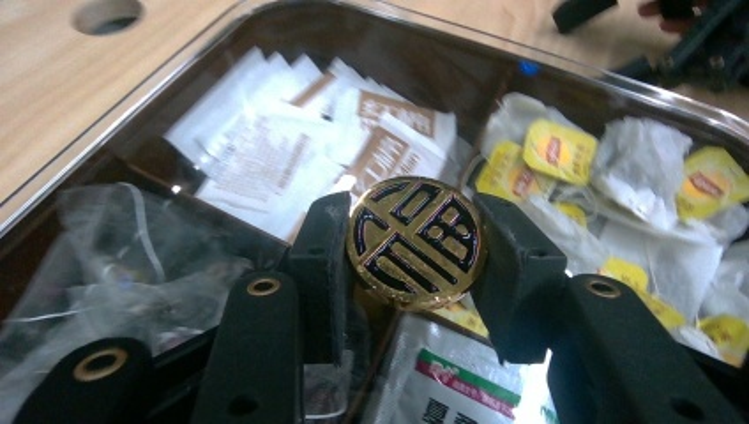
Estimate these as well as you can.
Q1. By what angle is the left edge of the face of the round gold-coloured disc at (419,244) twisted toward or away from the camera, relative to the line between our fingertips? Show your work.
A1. Normal (right, down, forward): [-0.01, -0.50, -0.87]
Line between the fingertips: [1.00, 0.01, 0.00]
Result: Away by 1 deg

